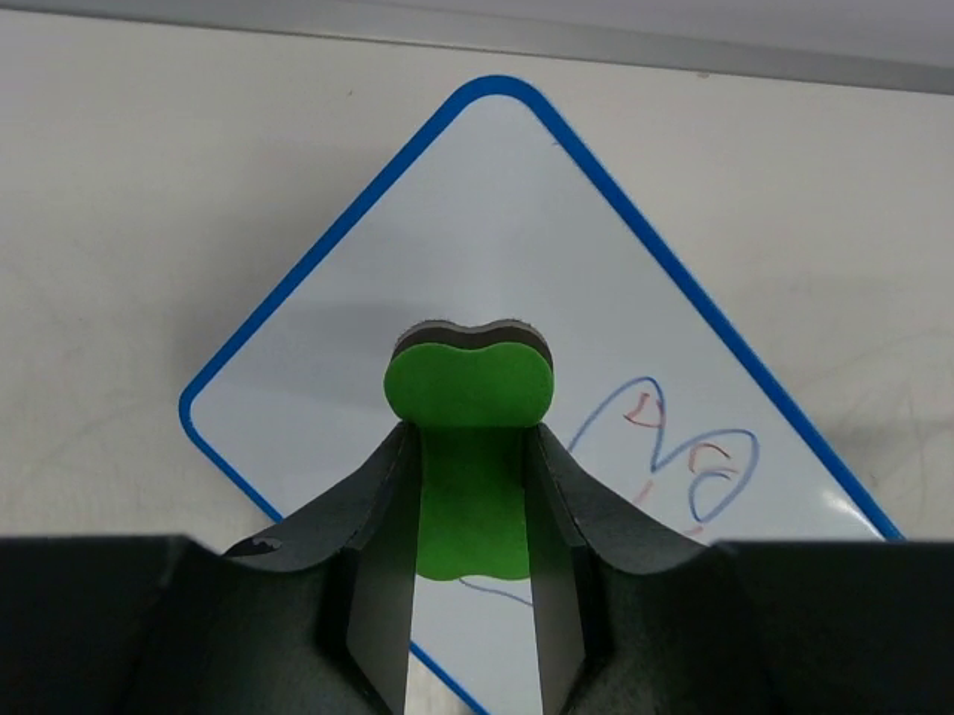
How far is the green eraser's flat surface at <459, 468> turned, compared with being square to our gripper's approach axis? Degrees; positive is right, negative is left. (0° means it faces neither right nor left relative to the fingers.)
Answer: 0
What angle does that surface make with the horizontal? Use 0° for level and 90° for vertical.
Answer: 31 degrees
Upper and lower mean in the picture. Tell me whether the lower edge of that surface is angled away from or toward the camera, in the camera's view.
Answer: away
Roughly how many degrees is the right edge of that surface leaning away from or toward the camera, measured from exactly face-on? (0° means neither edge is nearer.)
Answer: 2 degrees toward
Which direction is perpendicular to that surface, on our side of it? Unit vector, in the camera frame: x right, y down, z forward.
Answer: (-0.01, 0.36, -0.93)
